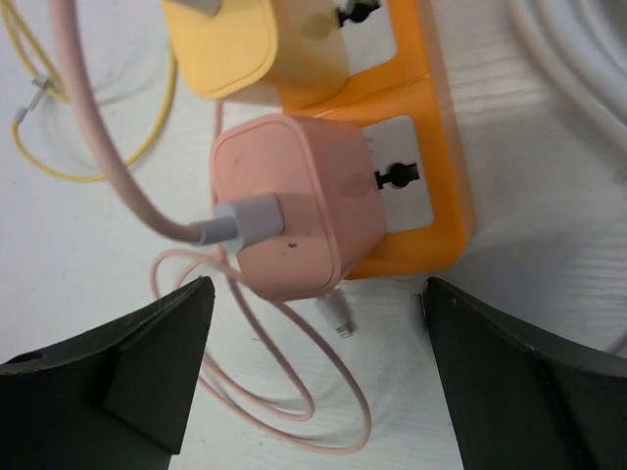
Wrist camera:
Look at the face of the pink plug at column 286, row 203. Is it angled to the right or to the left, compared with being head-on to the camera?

Left

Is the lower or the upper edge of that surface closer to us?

Upper

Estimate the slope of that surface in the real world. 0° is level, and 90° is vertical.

1 degree

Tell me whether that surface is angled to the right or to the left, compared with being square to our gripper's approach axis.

Left

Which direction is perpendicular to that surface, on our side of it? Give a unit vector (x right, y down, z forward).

x=-0.44, y=0.24, z=-0.87

